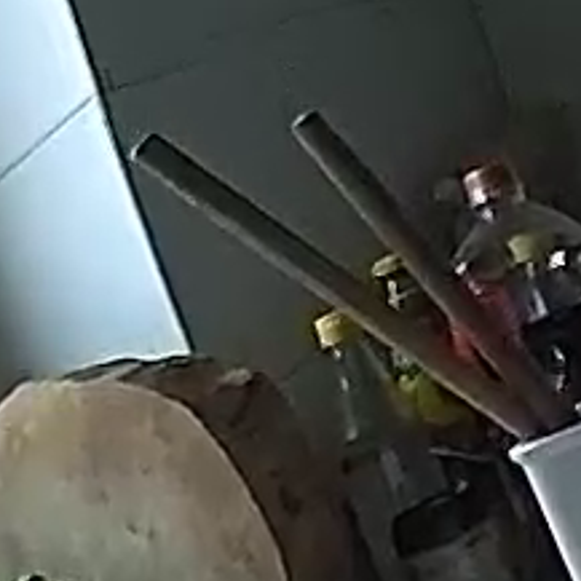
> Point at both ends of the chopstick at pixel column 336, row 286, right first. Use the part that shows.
column 541, row 437 and column 132, row 143
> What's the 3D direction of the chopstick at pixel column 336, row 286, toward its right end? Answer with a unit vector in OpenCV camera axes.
x=0.80, y=0.59, z=0.14
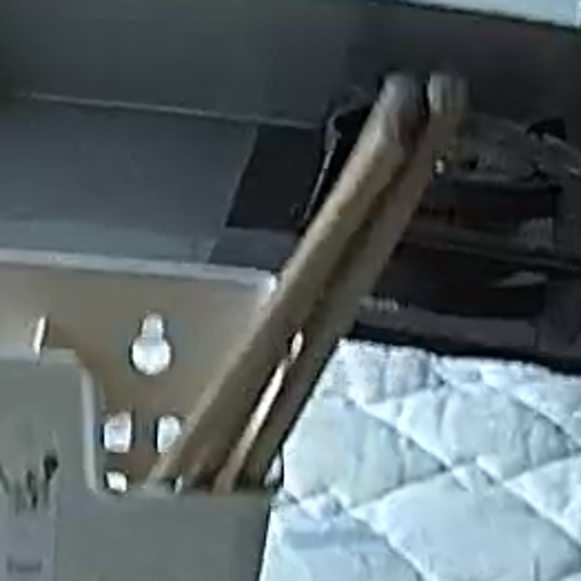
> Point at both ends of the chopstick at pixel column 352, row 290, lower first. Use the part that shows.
column 228, row 495 and column 470, row 83
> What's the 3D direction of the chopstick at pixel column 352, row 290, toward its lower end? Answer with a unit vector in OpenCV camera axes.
x=-0.32, y=0.60, z=0.74
